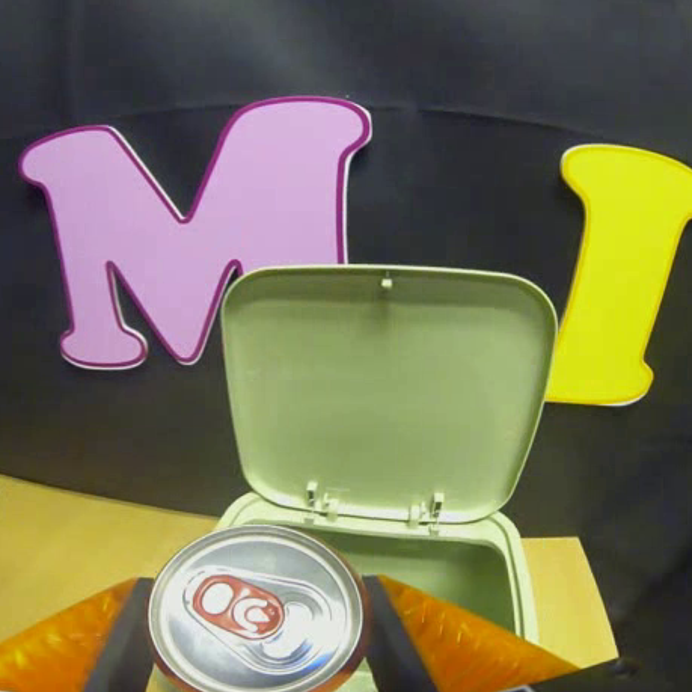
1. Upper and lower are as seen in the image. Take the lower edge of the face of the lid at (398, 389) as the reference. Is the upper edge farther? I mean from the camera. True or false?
false
